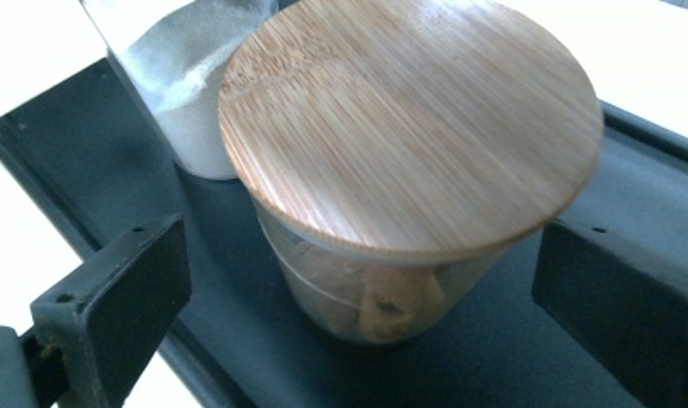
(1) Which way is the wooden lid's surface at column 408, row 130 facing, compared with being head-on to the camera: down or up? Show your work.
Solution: Normal (right, down, forward): (0.00, -0.50, -0.87)
Result: Up
